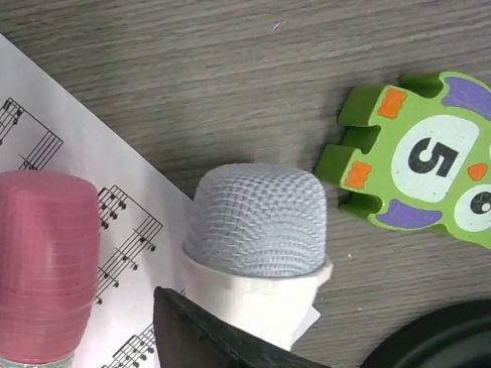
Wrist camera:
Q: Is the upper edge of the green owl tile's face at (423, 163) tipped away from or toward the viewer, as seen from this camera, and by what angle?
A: Toward by 10°
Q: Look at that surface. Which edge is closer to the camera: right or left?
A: Left
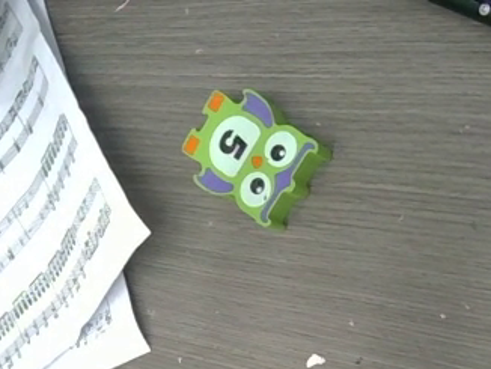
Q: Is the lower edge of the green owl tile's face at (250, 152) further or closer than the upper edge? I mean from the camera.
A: Closer
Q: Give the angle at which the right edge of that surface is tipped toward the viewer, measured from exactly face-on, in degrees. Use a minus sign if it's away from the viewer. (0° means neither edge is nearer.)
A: 29
